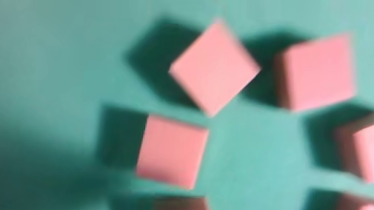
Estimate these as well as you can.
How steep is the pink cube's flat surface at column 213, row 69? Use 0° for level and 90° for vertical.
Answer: 2°
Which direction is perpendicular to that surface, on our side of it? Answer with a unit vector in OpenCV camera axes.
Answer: (0.00, 0.01, -1.00)
